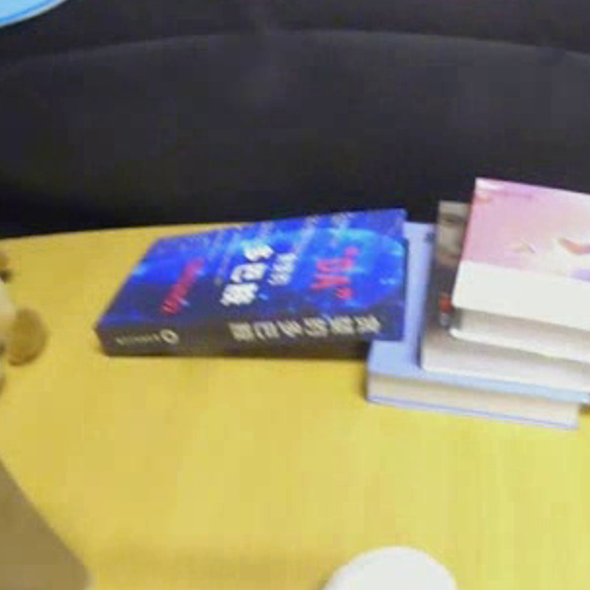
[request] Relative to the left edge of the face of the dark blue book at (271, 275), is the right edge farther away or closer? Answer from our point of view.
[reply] closer
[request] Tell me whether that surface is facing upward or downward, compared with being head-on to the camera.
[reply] up
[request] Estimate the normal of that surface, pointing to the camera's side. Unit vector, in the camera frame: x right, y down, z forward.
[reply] [-0.23, -0.82, -0.52]
